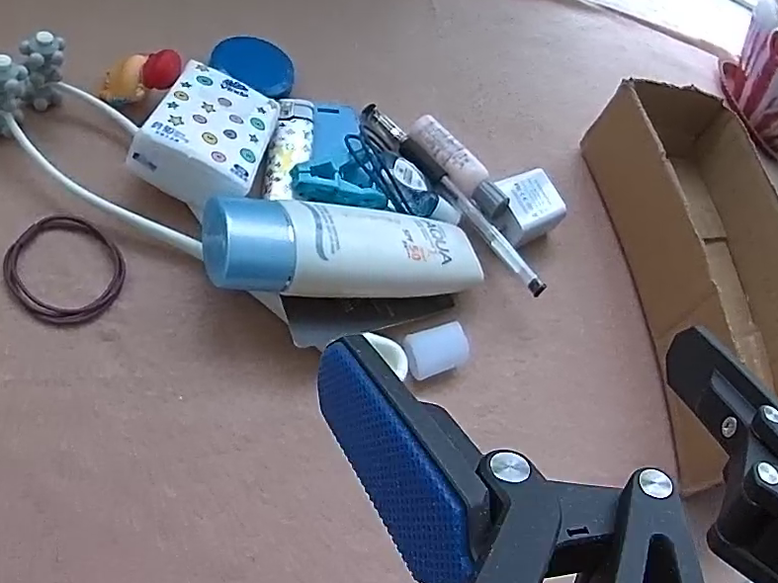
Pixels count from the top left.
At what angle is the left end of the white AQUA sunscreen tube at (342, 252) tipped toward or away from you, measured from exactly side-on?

33 degrees toward

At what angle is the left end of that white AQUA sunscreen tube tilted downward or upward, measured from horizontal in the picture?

6 degrees up

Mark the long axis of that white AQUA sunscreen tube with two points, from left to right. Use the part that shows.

(199, 237) and (484, 265)

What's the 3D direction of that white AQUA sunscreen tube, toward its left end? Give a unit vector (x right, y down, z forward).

(-0.81, -0.06, -0.59)

